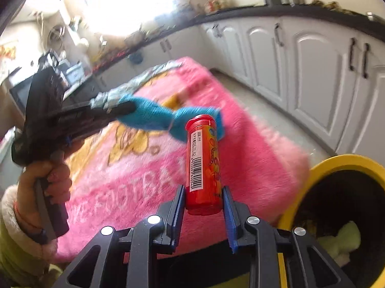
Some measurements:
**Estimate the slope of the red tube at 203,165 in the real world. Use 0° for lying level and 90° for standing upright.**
7 deg

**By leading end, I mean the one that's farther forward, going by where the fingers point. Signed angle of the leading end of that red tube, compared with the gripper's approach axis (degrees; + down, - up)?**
-41

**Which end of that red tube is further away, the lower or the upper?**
The upper end

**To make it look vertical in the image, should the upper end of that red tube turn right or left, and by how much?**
Turn it 2 deg right

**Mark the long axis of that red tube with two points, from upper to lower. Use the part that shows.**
201,114 and 205,215

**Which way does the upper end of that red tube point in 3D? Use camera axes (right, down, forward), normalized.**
(0.01, -0.80, 0.60)

